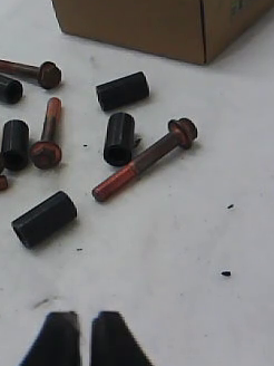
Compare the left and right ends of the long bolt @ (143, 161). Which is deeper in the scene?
The right end
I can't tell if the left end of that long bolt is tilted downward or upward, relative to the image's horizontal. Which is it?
Downward
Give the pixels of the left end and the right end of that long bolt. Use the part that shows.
(95, 199) and (193, 123)
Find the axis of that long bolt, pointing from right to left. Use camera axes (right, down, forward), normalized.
x=-0.73, y=0.58, z=-0.35
